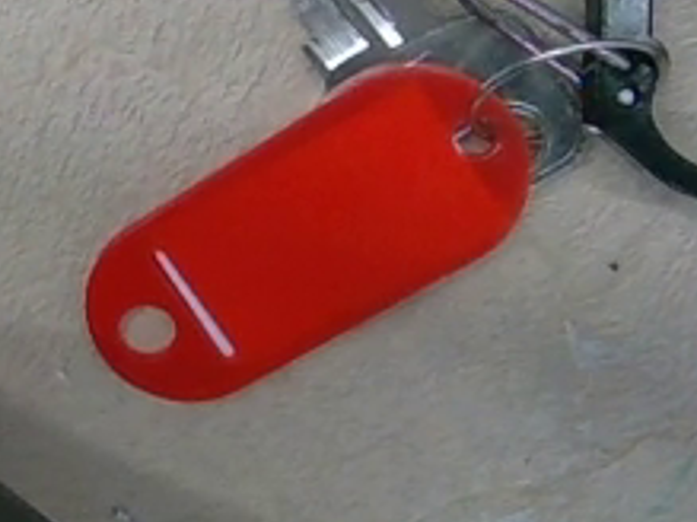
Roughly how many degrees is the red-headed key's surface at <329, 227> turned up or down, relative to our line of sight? down by 15°
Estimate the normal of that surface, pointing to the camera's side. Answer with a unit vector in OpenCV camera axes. x=0.05, y=0.28, z=-0.96
